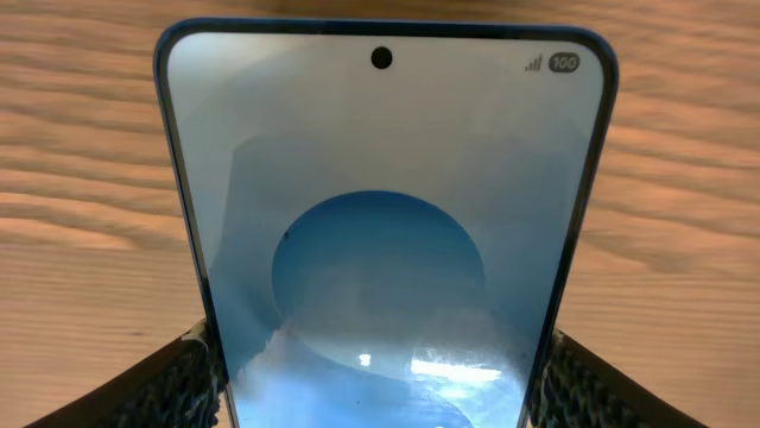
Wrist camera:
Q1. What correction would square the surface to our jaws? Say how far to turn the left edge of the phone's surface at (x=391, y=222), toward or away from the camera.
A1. turn it 1° toward the camera

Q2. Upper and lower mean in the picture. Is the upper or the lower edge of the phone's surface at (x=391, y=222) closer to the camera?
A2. upper

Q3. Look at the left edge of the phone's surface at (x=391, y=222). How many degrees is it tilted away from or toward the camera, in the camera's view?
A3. 1° away

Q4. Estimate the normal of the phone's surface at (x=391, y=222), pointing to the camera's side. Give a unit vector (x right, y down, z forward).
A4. [-0.04, 0.41, -0.91]

